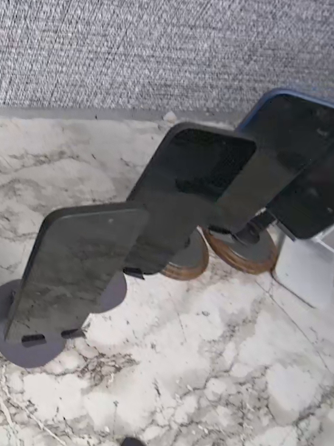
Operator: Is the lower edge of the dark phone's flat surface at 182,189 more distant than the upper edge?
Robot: yes
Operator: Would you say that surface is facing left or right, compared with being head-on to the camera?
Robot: right
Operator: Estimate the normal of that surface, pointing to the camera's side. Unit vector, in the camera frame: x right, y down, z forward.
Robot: x=0.35, y=0.67, z=-0.65
